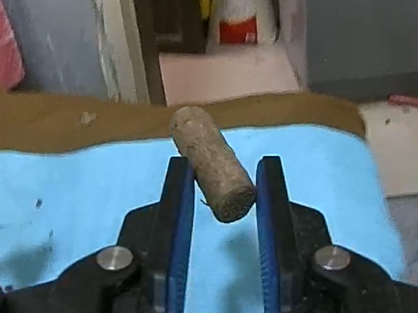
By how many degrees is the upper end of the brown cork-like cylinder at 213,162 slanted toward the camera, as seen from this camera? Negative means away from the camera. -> -33
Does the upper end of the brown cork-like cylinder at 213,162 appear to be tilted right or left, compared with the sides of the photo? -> Left
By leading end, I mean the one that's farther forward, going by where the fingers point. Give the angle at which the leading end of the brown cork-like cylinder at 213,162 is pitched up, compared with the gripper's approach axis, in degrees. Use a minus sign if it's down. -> 27
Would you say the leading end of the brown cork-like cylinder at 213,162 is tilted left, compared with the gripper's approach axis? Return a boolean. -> True
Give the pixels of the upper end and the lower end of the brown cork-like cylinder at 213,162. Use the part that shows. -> 181,107 and 245,215
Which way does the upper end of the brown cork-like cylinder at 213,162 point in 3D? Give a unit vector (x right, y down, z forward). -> [-0.42, -0.72, 0.55]
